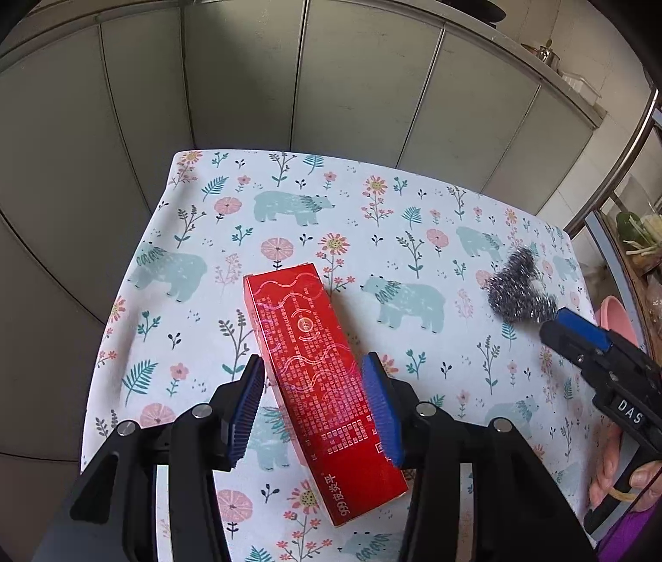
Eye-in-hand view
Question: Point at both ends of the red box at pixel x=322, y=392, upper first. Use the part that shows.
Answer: x=281, y=264 and x=366, y=517

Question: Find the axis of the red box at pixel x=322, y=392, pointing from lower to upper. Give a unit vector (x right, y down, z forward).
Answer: x=-0.33, y=-0.84, z=0.44

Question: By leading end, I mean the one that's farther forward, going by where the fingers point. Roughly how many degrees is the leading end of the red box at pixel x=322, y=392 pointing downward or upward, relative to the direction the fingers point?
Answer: 48° upward

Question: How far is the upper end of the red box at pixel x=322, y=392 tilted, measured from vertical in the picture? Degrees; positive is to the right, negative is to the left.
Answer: -19

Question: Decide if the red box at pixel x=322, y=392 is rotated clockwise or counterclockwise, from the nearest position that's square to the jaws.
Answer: counterclockwise

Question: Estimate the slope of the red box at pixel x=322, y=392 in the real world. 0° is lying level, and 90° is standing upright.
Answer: 1°

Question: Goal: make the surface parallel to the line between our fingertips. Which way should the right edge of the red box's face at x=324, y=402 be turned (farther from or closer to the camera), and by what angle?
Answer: turn it 5° closer to the camera

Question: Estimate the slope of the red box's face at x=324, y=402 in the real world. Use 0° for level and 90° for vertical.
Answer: 2°

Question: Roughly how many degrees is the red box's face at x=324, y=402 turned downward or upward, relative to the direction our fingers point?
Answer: 43° upward

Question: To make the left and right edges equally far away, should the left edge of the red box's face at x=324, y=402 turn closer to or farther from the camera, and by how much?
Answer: turn it 8° farther from the camera

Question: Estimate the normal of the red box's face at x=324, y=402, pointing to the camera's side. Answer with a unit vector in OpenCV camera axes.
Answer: x=0.16, y=-0.51, z=-0.85

